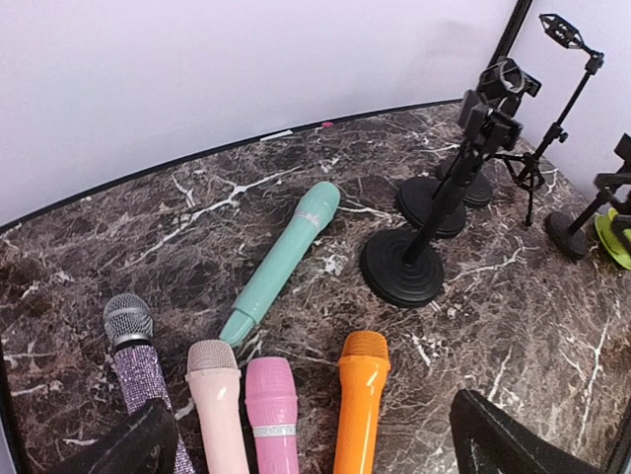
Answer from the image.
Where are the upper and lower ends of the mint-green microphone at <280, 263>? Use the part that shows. <334, 185> and <226, 342>
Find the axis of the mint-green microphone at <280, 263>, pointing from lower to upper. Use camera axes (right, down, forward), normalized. [0.45, -0.70, 0.56]
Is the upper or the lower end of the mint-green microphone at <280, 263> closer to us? The lower end
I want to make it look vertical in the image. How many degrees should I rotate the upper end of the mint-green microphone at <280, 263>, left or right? Turn it left by 35°
